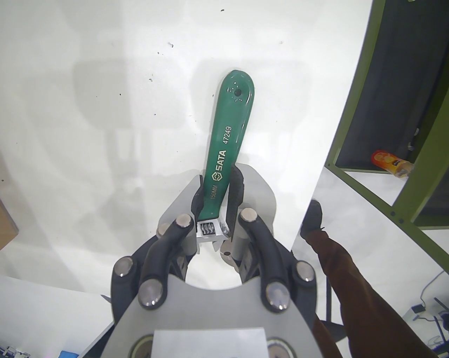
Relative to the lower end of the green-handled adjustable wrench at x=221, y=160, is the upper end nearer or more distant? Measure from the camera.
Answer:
Nearer.
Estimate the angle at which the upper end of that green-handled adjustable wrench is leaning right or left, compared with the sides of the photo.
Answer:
Right by 13 degrees.
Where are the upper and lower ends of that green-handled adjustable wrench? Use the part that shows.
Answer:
x=241, y=71 and x=202, y=242
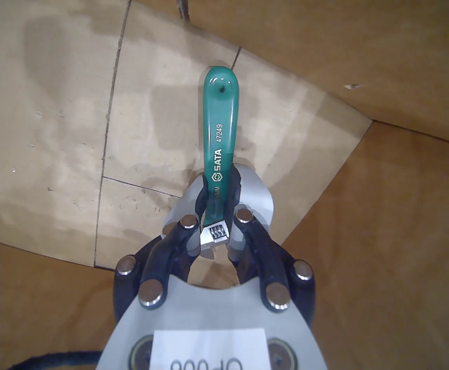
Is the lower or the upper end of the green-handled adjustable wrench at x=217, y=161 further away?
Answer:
Lower.
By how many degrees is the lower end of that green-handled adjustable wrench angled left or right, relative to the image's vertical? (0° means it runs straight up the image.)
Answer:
Left by 3 degrees.
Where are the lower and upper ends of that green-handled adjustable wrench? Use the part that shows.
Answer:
x=213, y=249 and x=221, y=66
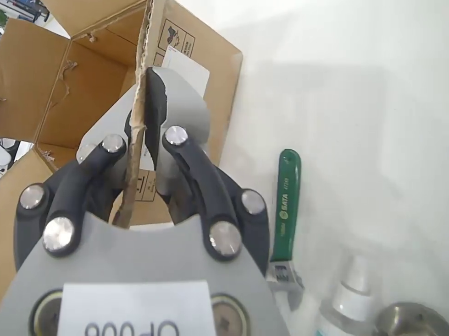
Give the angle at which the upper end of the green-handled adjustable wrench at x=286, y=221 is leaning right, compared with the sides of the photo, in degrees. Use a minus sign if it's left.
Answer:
4
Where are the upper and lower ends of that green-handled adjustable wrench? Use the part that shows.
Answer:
x=289, y=149 and x=278, y=306
